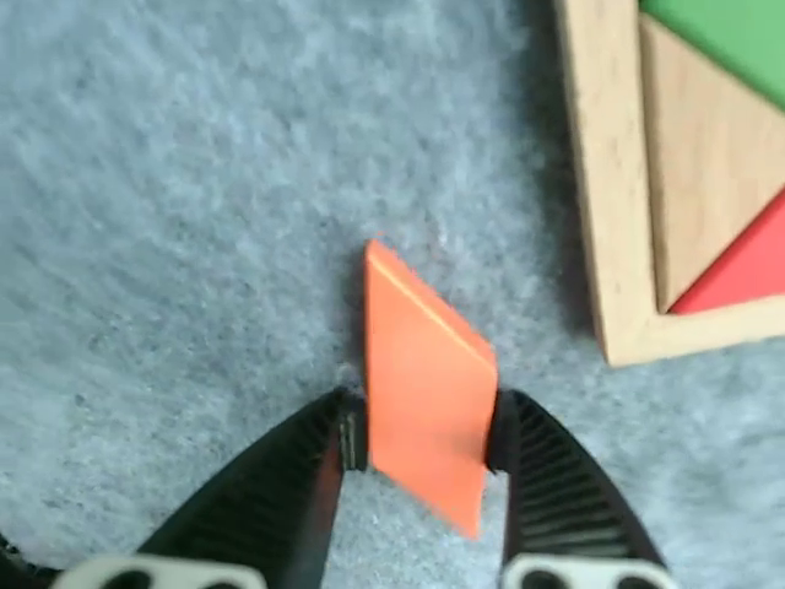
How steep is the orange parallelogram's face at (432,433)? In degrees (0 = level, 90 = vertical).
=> 1°
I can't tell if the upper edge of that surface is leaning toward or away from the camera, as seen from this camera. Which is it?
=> toward the camera
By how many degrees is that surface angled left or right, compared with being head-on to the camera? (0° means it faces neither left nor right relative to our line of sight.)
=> left by 2°
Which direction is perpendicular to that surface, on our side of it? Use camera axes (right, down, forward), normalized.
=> x=-0.08, y=0.48, z=-0.87
